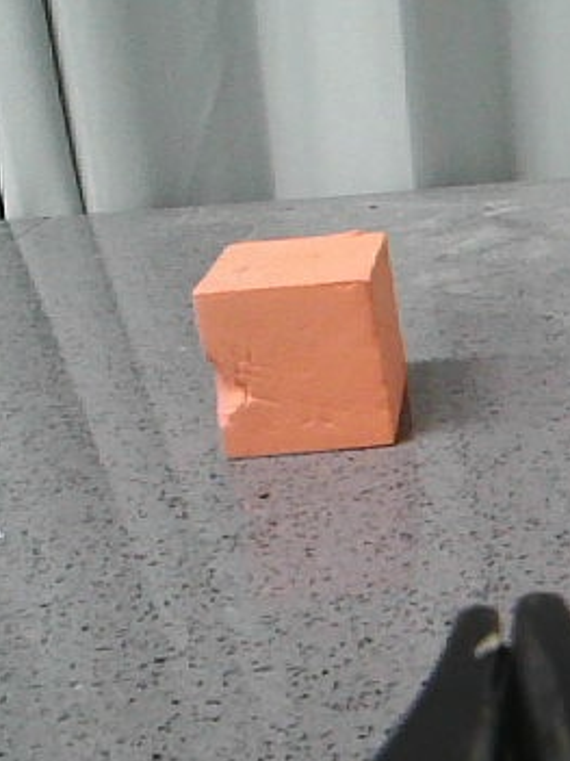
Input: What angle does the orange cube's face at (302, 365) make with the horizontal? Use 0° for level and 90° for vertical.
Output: 89 degrees.
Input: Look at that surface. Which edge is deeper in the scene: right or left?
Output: Left.
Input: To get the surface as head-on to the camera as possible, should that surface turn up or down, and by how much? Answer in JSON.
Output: {"turn": "up", "degrees": 24}
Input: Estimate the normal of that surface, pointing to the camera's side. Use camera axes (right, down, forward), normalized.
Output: (-0.15, 0.41, -0.90)
